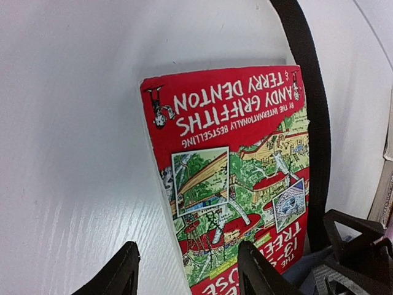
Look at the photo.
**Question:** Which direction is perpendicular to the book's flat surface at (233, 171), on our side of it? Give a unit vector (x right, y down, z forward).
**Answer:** [0.40, 0.15, -0.90]

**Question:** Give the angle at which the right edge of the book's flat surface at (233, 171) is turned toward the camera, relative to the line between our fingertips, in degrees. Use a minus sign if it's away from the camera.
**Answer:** -22

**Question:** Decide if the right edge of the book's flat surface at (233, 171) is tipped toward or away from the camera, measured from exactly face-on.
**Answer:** away

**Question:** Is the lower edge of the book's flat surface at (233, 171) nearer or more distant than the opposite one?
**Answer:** more distant

